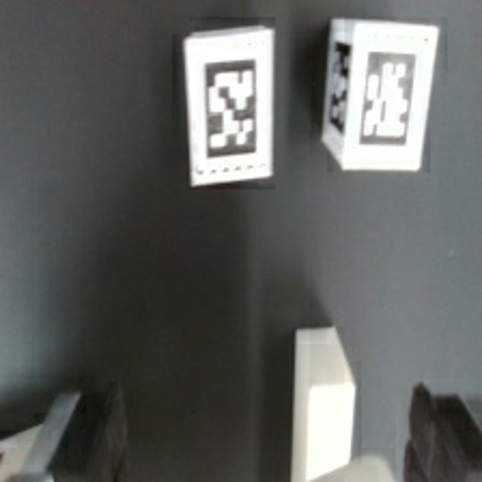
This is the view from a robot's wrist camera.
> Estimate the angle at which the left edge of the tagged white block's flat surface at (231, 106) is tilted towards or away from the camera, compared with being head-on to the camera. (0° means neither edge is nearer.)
Towards the camera by 2 degrees.
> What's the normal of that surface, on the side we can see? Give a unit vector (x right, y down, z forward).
x=0.06, y=0.34, z=-0.94
